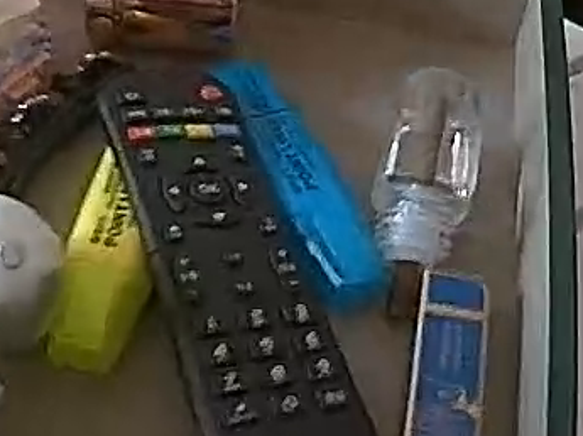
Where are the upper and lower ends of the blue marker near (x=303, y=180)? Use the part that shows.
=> (x=234, y=56) and (x=372, y=303)
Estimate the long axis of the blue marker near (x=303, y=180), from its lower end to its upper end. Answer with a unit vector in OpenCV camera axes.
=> [-0.38, -0.71, 0.59]
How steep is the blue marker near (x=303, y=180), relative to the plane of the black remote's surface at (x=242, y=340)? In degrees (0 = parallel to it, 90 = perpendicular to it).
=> 3 degrees
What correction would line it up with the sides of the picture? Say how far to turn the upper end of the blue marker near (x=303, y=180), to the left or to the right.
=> Turn it to the right by 29 degrees
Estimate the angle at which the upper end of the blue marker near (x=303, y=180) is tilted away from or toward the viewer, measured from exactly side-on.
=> Away from the viewer by 39 degrees
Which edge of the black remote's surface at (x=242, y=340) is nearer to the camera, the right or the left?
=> The left edge
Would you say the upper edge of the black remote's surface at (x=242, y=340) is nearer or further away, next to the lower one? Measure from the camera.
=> Further away
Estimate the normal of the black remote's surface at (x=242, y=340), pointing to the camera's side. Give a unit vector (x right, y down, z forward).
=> [0.23, -0.65, -0.72]
